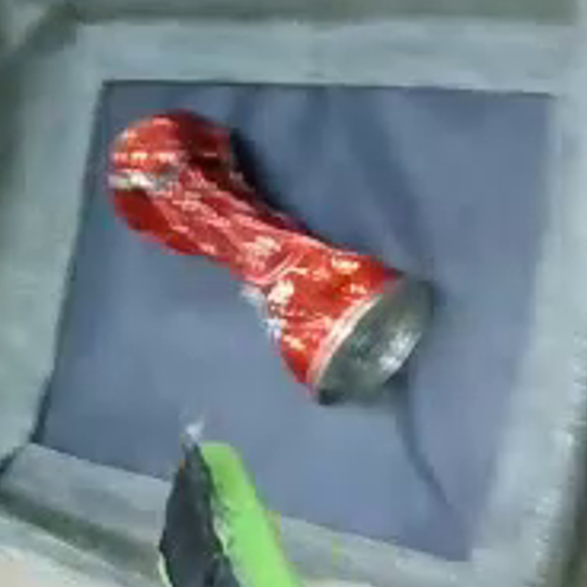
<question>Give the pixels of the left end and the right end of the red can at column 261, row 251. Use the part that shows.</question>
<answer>column 118, row 135 and column 401, row 370</answer>
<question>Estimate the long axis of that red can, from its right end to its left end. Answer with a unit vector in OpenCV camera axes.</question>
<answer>[-0.70, -0.58, 0.42]</answer>
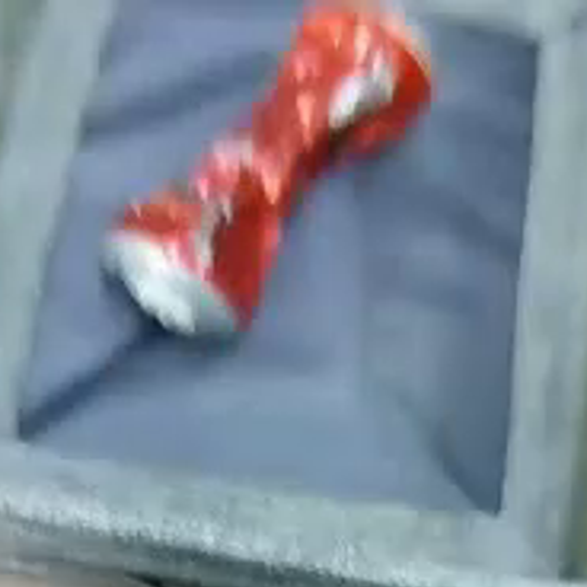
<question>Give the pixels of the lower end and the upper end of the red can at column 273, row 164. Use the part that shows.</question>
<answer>column 142, row 308 and column 409, row 25</answer>
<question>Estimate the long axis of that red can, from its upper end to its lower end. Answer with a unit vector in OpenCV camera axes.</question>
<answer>[-0.56, 0.68, -0.47]</answer>
